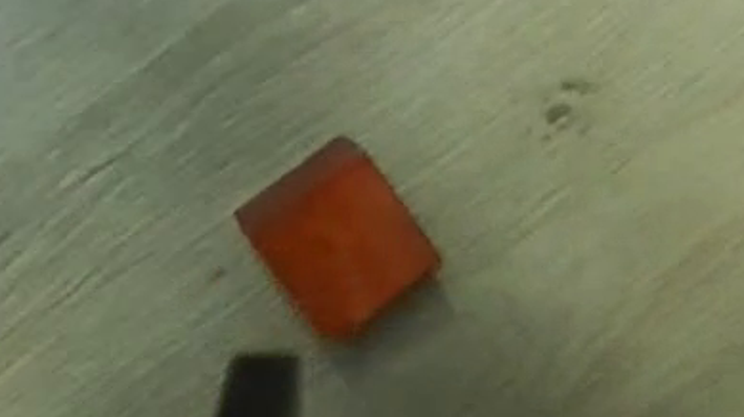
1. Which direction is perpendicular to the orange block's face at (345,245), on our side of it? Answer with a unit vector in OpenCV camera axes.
[0.15, 0.03, -0.99]
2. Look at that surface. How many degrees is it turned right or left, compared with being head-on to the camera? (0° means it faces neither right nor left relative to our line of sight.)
8° right.
